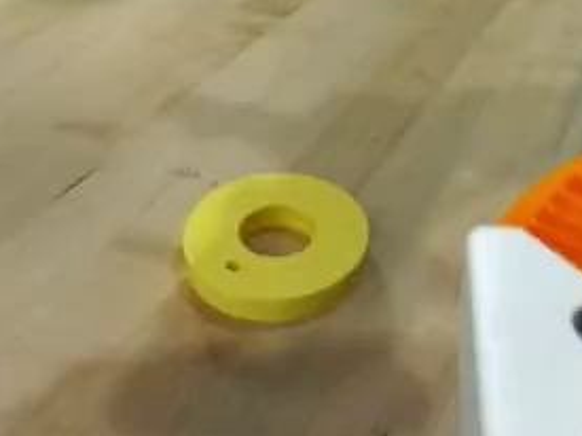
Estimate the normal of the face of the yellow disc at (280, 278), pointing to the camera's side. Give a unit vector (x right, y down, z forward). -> x=-0.02, y=-0.73, z=-0.68
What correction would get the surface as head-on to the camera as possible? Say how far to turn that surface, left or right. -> turn it 3° right
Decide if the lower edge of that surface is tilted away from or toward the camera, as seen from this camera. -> toward the camera
